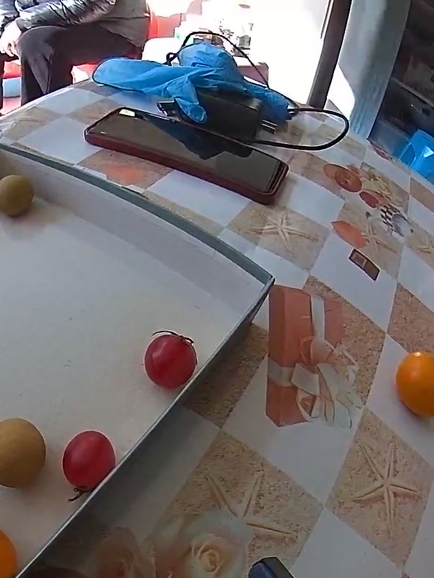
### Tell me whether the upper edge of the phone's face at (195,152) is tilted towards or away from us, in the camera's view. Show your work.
Normal (right, down, forward): [0.26, -0.64, -0.72]
Result: Away

